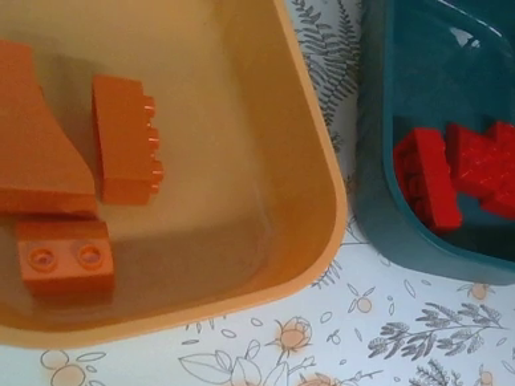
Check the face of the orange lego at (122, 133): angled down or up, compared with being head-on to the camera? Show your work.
Normal (right, down, forward): (0.28, -0.38, -0.88)
Result: up
